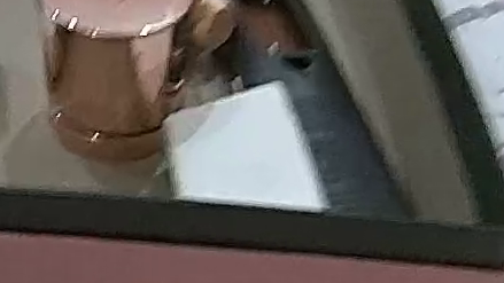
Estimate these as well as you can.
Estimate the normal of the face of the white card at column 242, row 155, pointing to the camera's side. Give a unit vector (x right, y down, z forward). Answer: [-0.14, -0.63, -0.76]
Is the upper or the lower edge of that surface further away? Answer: Upper
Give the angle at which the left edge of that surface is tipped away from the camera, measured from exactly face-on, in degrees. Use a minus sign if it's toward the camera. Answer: 11
